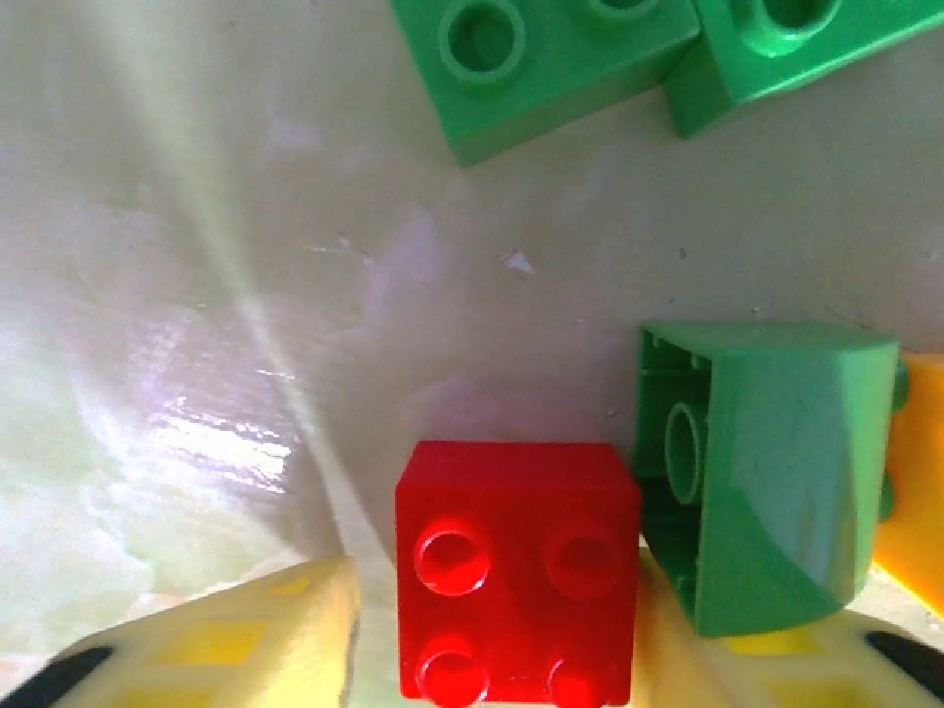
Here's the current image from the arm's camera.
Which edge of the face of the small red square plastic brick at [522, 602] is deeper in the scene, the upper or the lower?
the lower edge
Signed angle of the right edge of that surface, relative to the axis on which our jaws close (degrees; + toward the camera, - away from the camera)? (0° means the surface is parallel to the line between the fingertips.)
0
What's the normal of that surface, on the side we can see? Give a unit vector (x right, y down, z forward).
x=-0.02, y=0.13, z=-0.99
